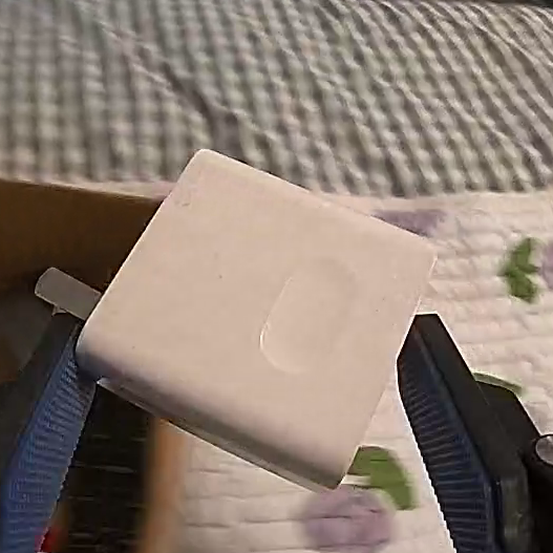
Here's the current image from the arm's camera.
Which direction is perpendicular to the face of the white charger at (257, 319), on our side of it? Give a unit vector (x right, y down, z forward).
[0.10, -0.37, -0.92]
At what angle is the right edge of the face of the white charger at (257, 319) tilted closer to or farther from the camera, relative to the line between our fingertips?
Farther from the camera by 2 deg
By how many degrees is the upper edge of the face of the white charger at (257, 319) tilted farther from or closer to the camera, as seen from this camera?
Farther from the camera by 18 deg
